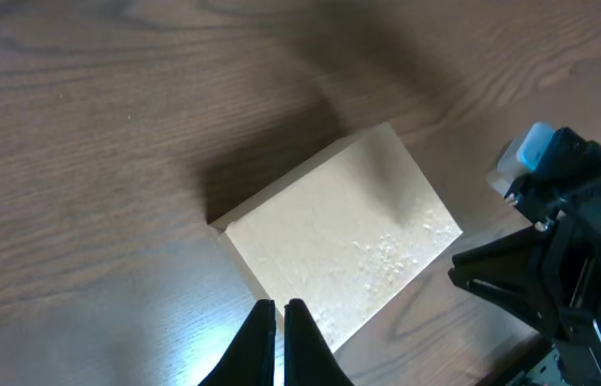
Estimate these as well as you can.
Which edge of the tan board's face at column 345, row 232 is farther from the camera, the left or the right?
the right edge
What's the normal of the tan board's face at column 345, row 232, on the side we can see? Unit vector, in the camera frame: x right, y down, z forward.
x=0.43, y=-0.08, z=-0.90
